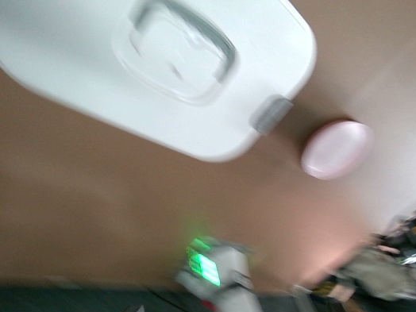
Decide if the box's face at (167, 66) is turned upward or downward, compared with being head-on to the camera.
Down
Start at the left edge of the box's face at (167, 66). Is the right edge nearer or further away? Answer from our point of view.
Further away
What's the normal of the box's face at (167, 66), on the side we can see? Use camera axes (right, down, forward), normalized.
[0.25, 0.63, -0.73]
